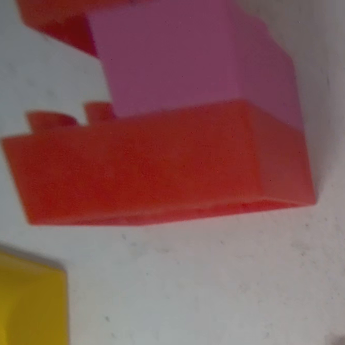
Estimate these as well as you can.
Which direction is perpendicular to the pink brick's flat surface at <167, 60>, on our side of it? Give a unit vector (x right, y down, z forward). x=-0.58, y=-0.05, z=-0.82
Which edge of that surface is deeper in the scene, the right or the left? left
